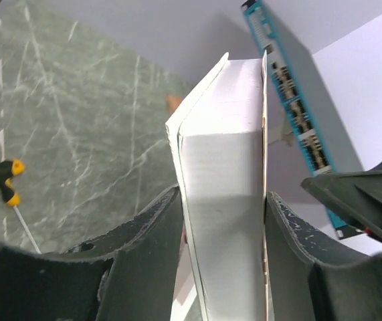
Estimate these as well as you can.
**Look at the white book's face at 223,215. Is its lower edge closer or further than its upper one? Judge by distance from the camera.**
further

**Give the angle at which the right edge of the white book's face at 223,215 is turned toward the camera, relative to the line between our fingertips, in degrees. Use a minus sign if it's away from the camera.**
1

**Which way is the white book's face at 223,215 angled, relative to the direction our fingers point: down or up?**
up

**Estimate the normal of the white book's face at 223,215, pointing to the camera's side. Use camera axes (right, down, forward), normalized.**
x=-0.17, y=0.45, z=-0.88

